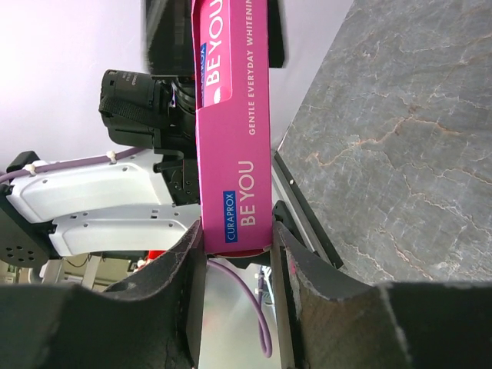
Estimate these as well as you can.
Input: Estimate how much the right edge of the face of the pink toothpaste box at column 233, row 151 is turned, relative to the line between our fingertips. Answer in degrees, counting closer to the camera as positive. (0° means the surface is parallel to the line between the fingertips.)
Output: -5
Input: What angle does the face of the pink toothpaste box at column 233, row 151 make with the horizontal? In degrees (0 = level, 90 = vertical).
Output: 77 degrees
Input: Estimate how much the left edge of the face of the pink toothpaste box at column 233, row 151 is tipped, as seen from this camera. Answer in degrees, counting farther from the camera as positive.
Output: -3
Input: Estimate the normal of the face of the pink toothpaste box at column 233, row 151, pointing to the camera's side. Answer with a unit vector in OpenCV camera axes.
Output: (0.09, 0.06, -0.99)
